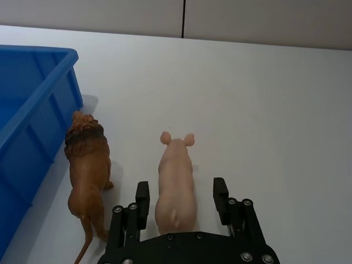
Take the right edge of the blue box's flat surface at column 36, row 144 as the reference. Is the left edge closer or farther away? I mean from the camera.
Closer
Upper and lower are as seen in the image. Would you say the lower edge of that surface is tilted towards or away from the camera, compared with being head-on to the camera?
Away from the camera
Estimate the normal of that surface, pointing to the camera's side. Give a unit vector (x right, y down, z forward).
x=0.99, y=0.10, z=0.09
